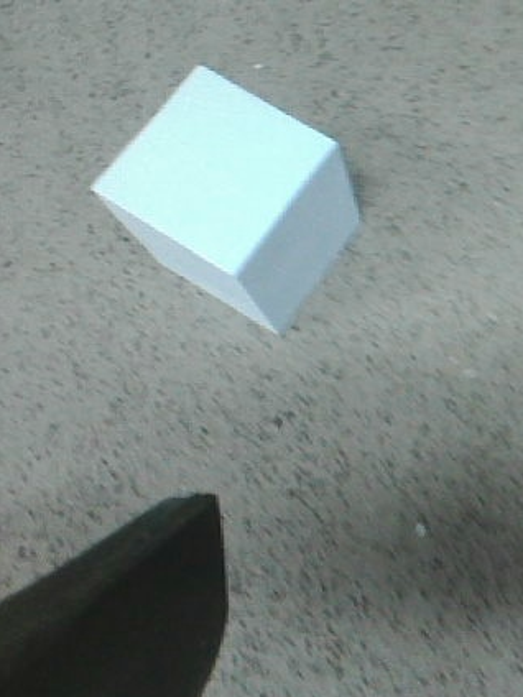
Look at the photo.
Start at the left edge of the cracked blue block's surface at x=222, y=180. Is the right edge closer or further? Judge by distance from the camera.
closer

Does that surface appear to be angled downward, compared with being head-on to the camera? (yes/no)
no

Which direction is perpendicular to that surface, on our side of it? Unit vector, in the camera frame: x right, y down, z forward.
x=-0.23, y=-0.31, z=-0.92

